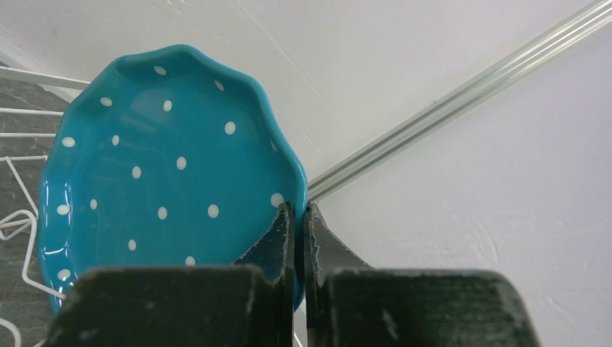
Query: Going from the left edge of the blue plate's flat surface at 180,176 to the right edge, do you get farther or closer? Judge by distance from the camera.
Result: Closer
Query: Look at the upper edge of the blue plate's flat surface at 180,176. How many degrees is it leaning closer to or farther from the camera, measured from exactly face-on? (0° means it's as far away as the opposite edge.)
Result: 2 degrees farther
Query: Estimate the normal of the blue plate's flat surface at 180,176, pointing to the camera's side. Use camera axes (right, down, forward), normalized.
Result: (-0.37, -0.04, -0.93)
